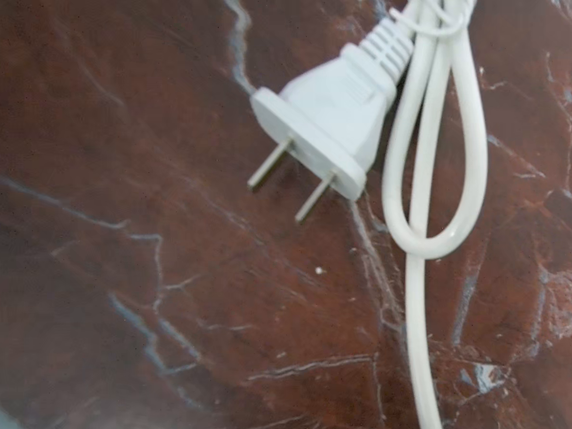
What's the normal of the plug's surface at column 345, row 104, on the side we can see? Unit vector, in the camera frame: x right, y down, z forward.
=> [-0.05, -0.27, -0.96]
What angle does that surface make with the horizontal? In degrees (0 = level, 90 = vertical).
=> 7 degrees.
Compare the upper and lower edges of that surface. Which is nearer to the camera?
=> Lower.
